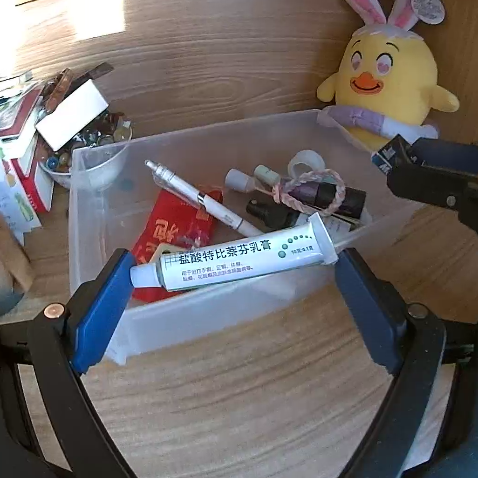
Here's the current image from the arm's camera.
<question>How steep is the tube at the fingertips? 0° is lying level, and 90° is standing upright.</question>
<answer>2°</answer>
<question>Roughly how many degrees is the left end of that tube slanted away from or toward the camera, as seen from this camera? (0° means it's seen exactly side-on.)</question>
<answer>toward by 8°</answer>
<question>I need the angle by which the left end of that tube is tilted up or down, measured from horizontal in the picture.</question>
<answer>down by 11°</answer>
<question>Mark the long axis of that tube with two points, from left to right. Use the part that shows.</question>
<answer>(130, 278) and (333, 238)</answer>
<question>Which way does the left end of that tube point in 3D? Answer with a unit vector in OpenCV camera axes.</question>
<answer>x=-0.97, y=0.19, z=-0.15</answer>
